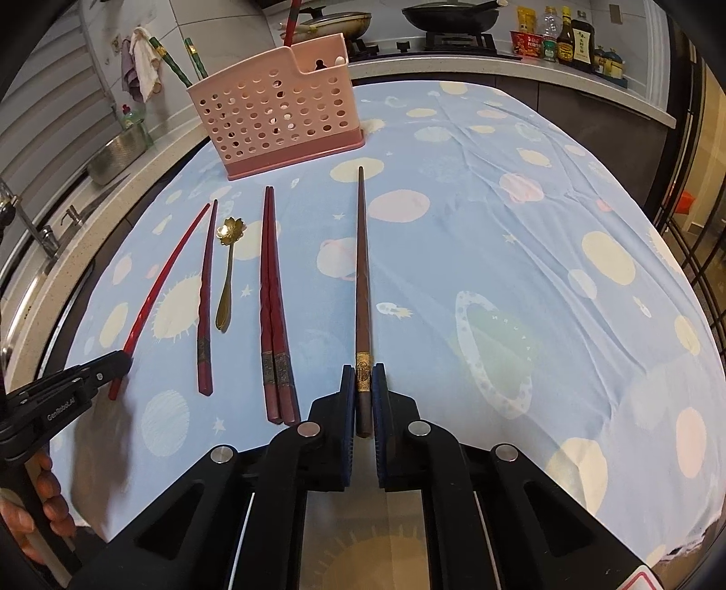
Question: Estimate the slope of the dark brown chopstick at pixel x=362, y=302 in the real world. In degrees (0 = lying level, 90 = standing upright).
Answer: 3°.

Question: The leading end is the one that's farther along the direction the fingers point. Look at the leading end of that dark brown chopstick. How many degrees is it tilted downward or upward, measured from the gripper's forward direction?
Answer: Upward by 37°.

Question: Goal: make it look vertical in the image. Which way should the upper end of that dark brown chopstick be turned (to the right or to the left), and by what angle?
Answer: Turn it to the right by 1°.

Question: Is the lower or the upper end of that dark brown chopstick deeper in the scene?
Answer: The upper end.

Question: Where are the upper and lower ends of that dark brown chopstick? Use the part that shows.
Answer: x=361, y=166 and x=365, y=437

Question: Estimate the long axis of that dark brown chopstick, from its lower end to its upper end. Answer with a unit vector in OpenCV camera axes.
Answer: [-0.01, -0.77, 0.64]

